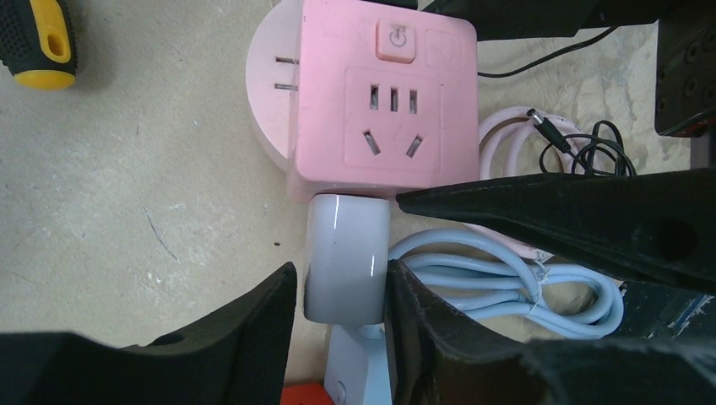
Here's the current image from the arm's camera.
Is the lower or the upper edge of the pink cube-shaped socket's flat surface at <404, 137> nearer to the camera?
the lower edge
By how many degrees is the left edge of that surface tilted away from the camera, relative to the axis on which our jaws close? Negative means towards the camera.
-11
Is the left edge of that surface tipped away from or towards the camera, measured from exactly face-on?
towards the camera
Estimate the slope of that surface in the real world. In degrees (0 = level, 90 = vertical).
11 degrees
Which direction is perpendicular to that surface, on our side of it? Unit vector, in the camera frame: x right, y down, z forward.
(0.20, -0.07, -0.98)
